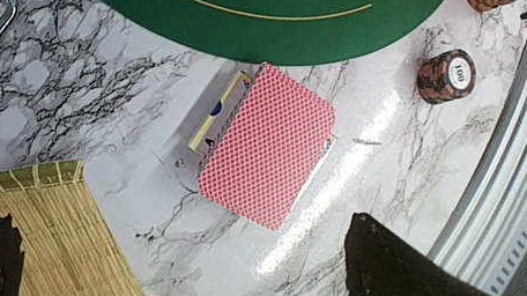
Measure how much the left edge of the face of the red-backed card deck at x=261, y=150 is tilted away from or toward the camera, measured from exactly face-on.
Toward by 13 degrees
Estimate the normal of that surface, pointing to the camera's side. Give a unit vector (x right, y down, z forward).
[0.23, 0.07, -0.97]
